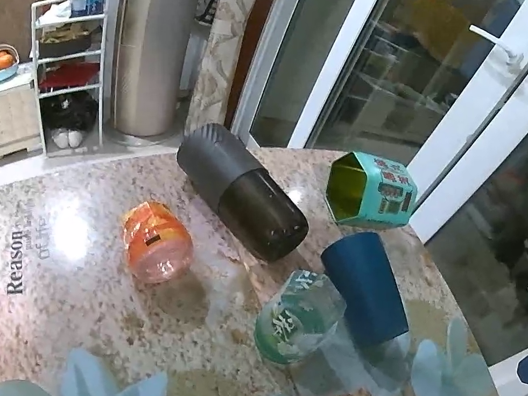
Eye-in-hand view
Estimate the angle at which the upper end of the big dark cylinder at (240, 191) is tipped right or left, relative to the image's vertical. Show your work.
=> Ends: upper (192, 130); lower (287, 255)
Result: 37° left
